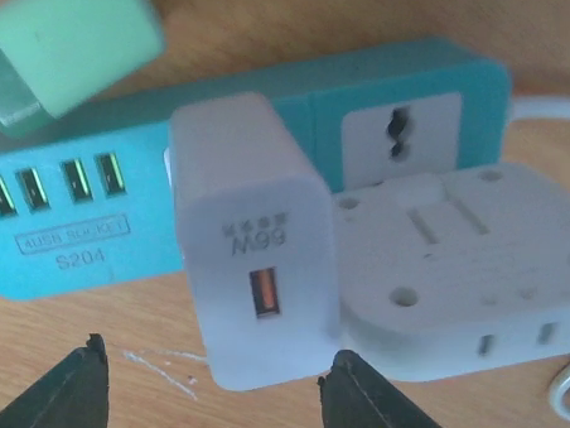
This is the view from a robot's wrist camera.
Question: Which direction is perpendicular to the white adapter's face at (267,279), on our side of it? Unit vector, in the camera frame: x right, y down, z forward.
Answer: [0.22, 0.48, -0.85]

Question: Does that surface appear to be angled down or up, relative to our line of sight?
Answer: down

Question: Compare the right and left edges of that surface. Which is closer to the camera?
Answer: left

